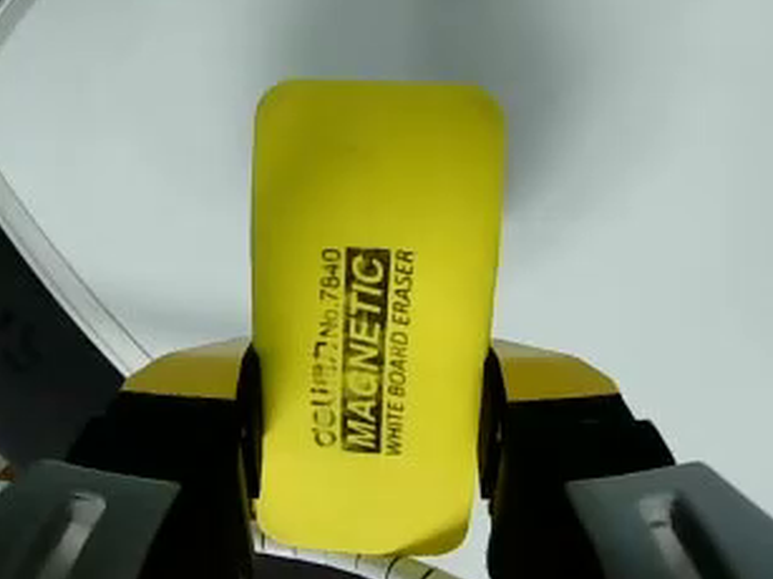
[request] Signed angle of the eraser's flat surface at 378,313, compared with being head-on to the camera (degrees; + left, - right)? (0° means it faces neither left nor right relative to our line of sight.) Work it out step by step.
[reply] Normal (right, down, forward): x=-0.01, y=0.25, z=-0.97
Result: 1
